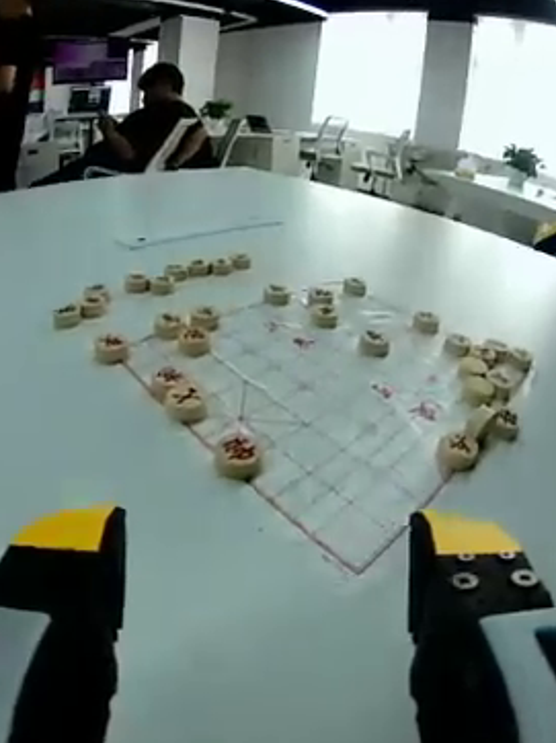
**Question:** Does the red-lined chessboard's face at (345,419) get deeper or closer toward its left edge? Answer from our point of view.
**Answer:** closer

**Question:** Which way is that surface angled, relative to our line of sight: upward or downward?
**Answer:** upward

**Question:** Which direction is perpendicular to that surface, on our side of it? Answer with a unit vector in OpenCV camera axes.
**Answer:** [0.10, -0.82, -0.56]

